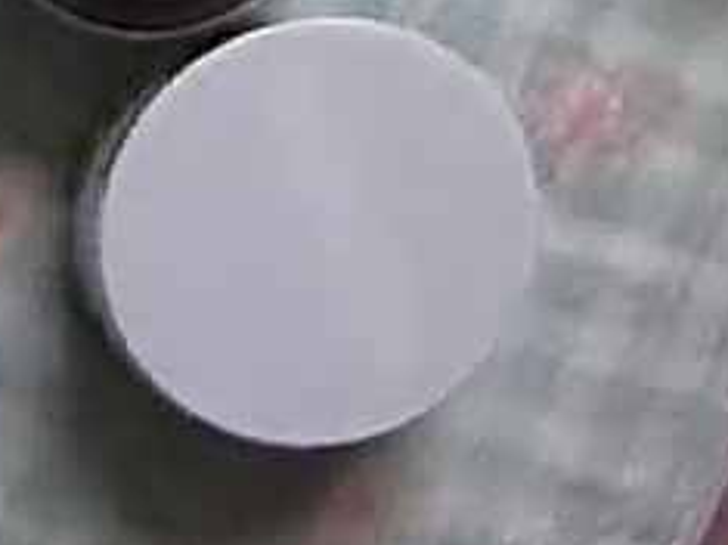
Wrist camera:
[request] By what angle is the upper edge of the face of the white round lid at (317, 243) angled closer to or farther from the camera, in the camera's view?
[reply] Closer by 4 degrees
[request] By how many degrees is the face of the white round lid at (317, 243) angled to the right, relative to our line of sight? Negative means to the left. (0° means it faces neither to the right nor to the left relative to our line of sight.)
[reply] 13
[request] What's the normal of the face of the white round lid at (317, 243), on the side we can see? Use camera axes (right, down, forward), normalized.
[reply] x=0.25, y=0.08, z=-0.97
